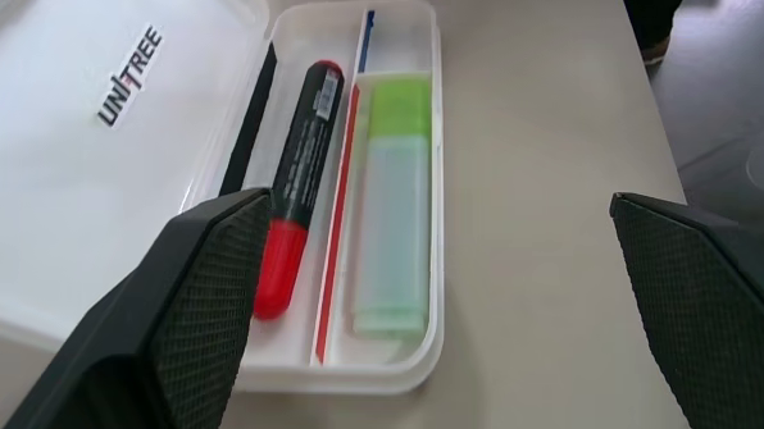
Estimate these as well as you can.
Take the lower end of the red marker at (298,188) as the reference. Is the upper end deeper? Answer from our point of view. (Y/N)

Y

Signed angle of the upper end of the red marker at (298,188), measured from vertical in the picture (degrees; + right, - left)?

12

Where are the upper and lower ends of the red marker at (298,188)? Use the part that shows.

(326,60) and (270,319)

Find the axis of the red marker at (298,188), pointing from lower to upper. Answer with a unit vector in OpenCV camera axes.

[0.08, -0.85, 0.53]

